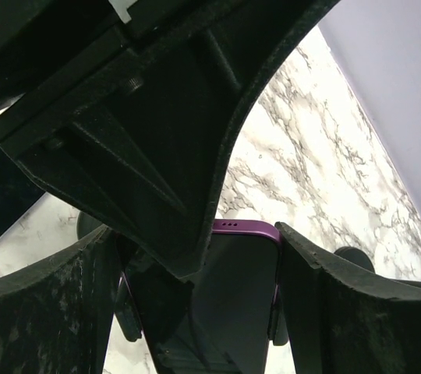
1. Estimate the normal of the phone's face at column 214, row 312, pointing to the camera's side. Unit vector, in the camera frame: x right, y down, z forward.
[-0.12, 0.52, -0.85]
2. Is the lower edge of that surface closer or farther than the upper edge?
farther
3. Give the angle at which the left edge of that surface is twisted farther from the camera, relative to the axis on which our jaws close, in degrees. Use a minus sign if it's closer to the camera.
7
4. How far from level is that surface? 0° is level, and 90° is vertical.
53°
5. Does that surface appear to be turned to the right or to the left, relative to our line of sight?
left
